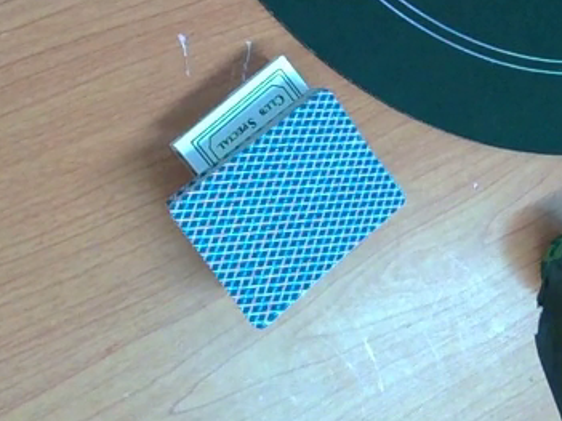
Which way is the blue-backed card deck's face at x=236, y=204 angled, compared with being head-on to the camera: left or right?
right
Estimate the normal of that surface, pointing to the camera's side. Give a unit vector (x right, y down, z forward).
[0.29, 0.10, -0.95]
